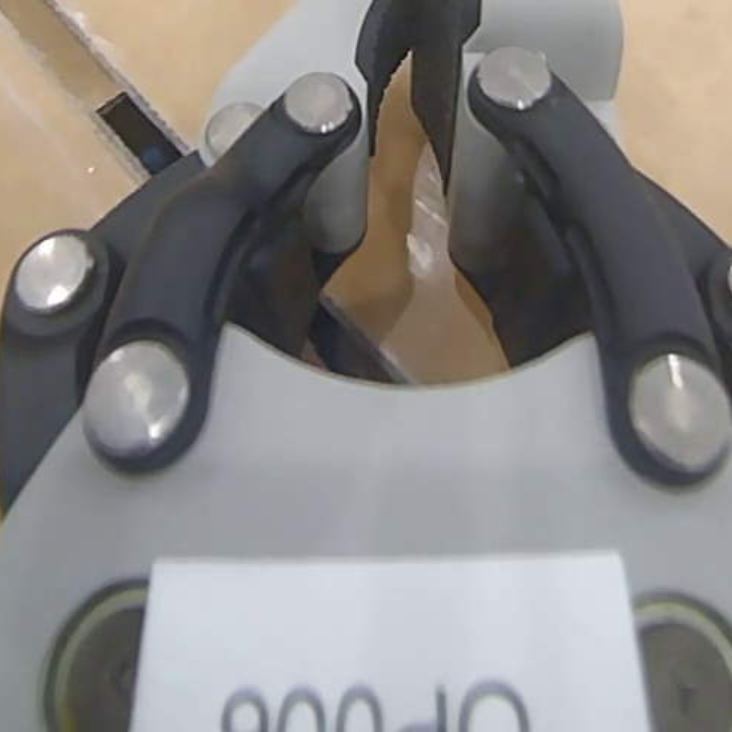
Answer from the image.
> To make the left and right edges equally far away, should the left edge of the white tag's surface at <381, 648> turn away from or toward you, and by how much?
Turn it toward me by 1 degree.
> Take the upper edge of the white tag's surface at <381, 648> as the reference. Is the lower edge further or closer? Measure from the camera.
Closer.
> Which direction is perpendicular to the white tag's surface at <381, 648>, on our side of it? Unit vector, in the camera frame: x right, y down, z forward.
(-0.04, -0.44, -0.89)
